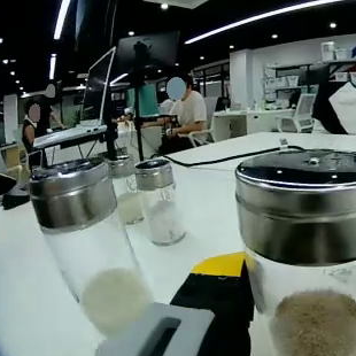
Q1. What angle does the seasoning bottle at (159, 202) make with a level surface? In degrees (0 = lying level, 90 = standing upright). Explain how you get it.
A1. Ends: upper (151, 160); lower (171, 244)
Axis, lower to upper (right, down, forward): [-0.16, -0.95, -0.26]
Up: [-0.15, -0.96, -0.25]
Result: 90 degrees.

